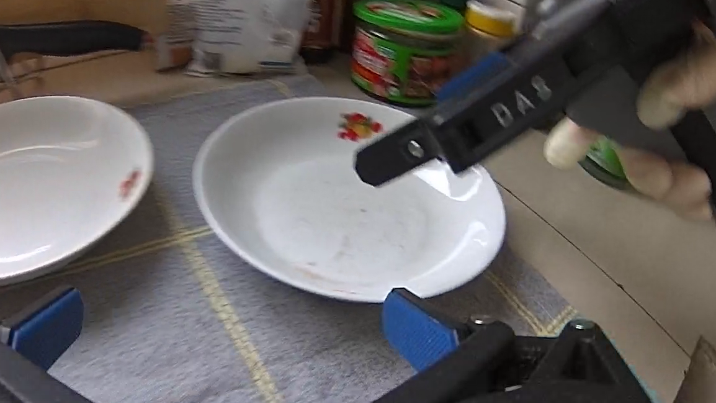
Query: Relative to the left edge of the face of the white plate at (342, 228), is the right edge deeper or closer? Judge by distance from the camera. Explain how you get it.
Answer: Normal (right, down, forward): [0.18, -0.77, -0.62]
Result: deeper
